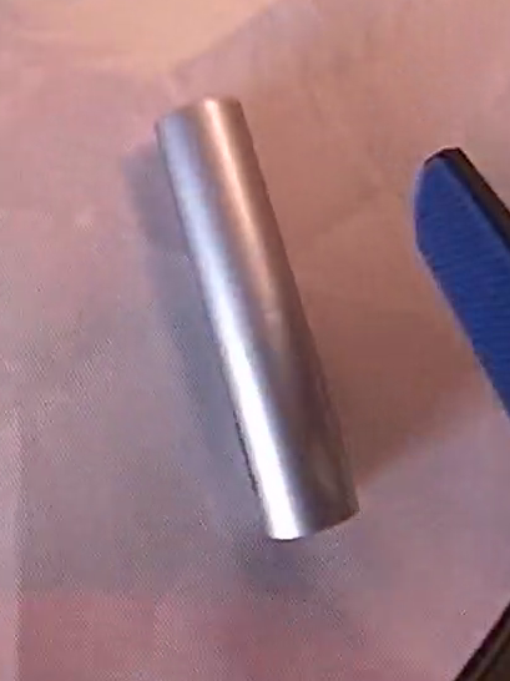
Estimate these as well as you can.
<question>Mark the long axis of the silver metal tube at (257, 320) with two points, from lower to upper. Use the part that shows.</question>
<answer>(319, 533) and (191, 104)</answer>
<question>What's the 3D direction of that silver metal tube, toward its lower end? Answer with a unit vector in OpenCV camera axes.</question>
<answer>x=0.29, y=0.96, z=0.02</answer>
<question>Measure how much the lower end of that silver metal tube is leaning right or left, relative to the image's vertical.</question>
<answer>17 degrees right.</answer>
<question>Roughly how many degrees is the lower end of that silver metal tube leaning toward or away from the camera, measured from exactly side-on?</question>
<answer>0 degrees.</answer>
